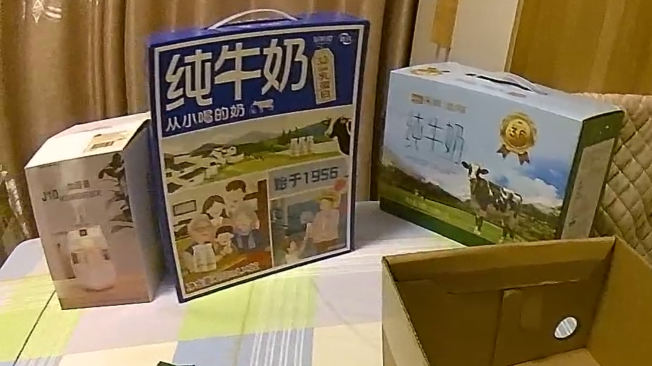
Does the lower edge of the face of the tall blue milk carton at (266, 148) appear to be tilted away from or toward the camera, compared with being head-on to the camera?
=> Away
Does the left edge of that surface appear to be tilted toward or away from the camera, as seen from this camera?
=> Toward
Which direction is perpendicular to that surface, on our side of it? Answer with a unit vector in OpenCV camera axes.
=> [0.37, 0.34, -0.86]
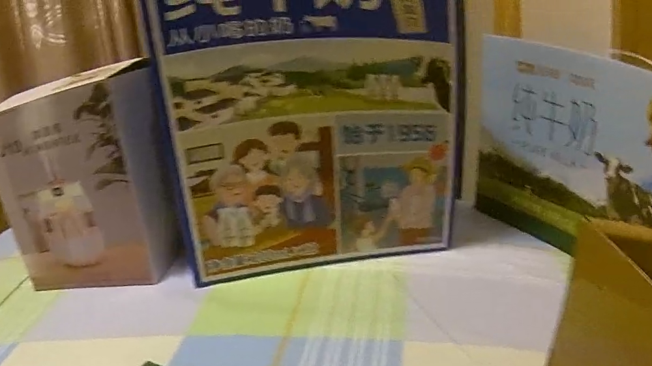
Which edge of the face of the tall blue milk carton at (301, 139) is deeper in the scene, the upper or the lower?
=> Lower
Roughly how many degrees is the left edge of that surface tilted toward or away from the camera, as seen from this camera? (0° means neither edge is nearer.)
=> 15 degrees toward
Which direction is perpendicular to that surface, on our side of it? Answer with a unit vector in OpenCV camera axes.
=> [0.29, 0.27, -0.92]
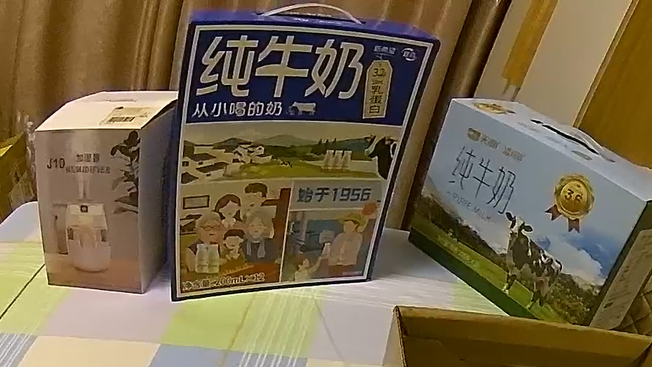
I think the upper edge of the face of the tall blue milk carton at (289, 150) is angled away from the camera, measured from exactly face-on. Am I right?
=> No
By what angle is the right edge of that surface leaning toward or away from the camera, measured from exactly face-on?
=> 11 degrees away
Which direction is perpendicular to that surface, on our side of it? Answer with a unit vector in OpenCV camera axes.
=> [0.24, 0.40, -0.89]
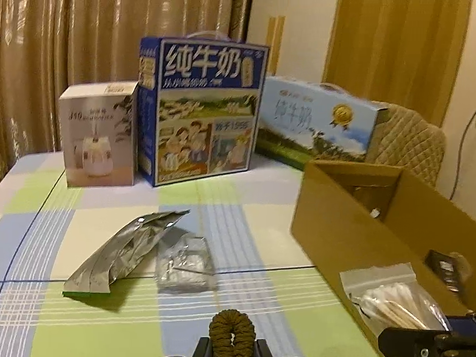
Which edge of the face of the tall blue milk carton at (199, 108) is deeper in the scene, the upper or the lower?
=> Lower
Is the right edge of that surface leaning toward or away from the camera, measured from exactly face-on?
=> Away
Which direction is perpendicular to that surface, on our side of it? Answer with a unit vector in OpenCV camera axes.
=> [0.55, 0.41, -0.72]
